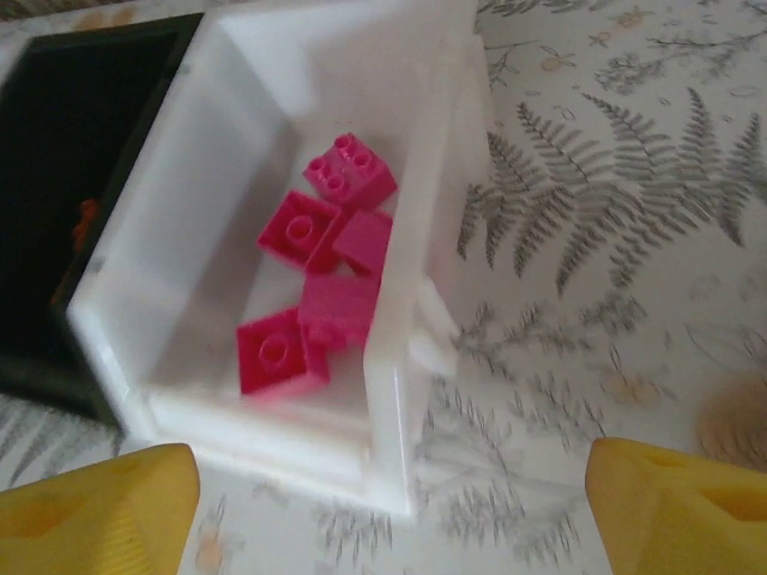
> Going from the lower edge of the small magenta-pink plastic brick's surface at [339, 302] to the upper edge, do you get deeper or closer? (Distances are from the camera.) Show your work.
Normal (right, down, forward): x=-0.20, y=-0.39, z=-0.90
Result: deeper
